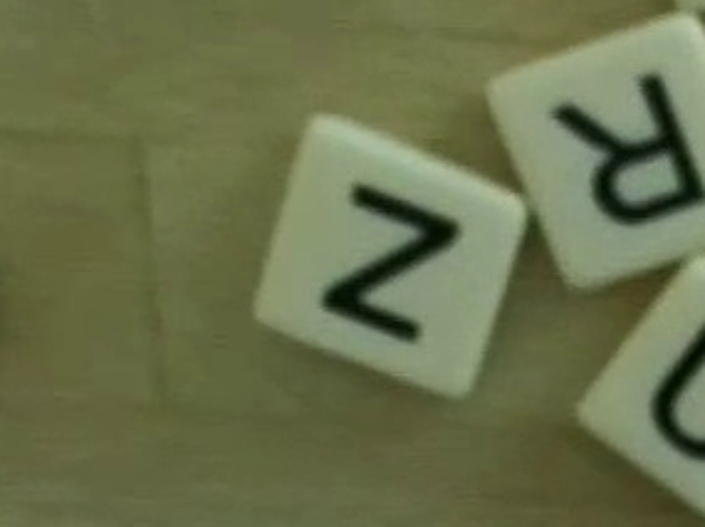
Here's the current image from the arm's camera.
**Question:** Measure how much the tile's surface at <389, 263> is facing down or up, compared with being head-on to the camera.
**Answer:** down by 11 degrees

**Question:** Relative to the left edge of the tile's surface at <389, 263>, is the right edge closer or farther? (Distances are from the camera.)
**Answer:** closer

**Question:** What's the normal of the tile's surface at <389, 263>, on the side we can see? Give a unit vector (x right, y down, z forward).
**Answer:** x=-0.28, y=0.19, z=-0.94

